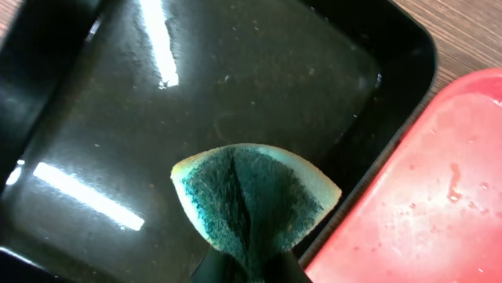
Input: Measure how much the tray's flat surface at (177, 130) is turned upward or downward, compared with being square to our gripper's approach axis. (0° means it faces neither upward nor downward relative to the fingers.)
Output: 16° up
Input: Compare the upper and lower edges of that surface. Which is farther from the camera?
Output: lower
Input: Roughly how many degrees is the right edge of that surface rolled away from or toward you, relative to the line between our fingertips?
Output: 3° away
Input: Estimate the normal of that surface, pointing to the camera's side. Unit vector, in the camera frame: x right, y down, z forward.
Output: [0.04, 0.18, -0.98]
